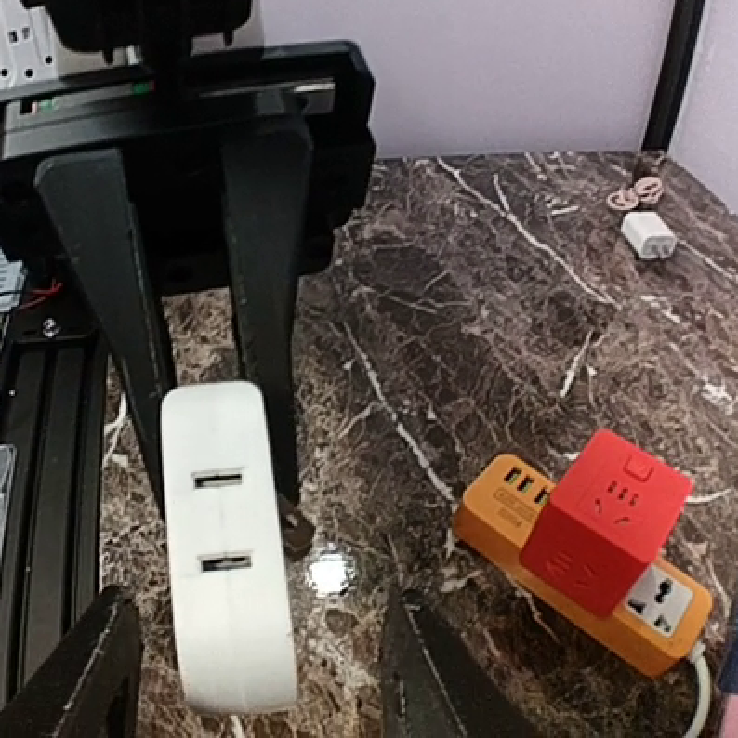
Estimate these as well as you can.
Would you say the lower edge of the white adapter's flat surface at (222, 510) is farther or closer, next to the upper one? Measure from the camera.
closer
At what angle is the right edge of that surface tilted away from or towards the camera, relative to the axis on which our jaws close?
1° away
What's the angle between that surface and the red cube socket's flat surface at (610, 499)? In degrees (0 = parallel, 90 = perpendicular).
14°
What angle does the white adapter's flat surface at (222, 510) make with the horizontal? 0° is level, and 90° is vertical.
15°
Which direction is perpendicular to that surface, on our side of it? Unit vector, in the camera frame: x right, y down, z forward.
[0.15, -0.48, -0.86]
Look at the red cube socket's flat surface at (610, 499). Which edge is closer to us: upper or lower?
lower
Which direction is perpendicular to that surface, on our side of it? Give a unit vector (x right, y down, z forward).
[0.05, -0.67, -0.74]
